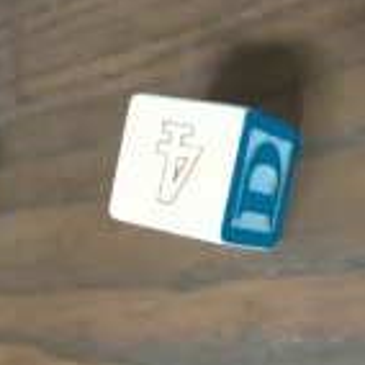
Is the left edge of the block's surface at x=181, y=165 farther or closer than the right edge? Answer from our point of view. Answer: farther
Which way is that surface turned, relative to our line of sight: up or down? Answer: up
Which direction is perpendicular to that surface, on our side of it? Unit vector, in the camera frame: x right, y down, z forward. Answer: [-0.52, -0.12, -0.85]
